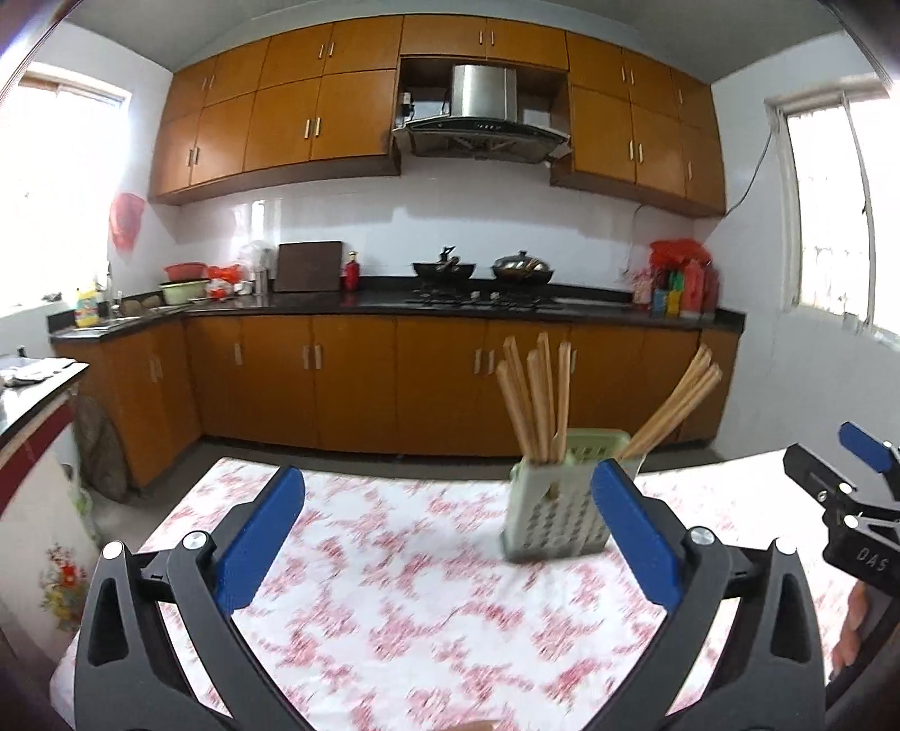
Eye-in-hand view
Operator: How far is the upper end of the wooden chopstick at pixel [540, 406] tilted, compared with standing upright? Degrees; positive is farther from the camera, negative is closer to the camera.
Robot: -23
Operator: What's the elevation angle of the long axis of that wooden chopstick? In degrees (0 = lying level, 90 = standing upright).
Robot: 65°
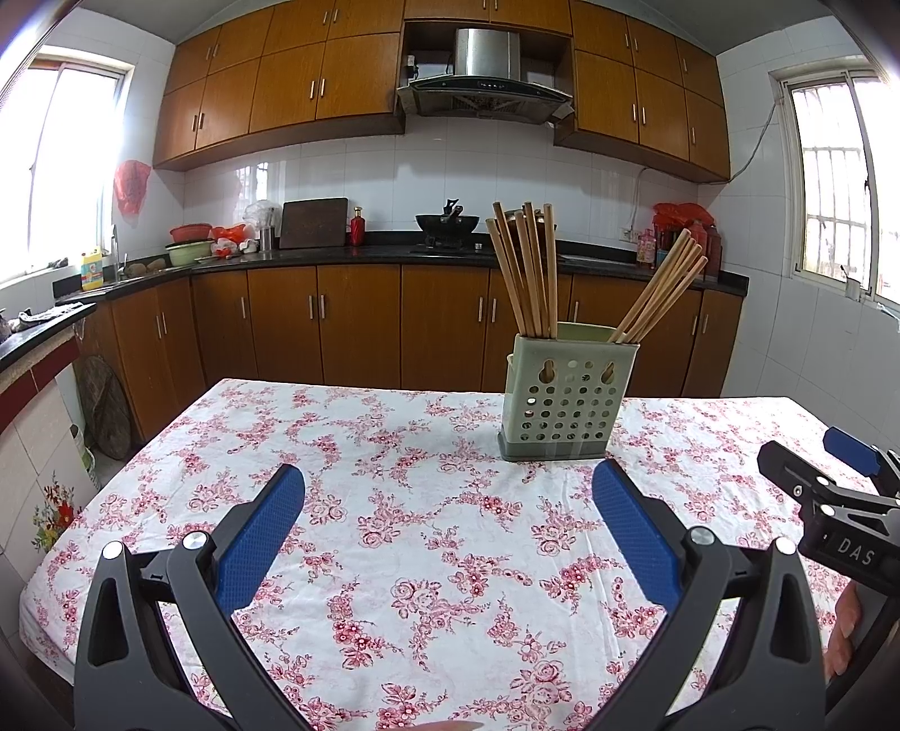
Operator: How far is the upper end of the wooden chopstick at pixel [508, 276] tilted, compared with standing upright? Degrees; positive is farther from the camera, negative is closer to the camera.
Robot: -24
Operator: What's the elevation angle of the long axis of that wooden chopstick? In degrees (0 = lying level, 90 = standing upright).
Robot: 60°
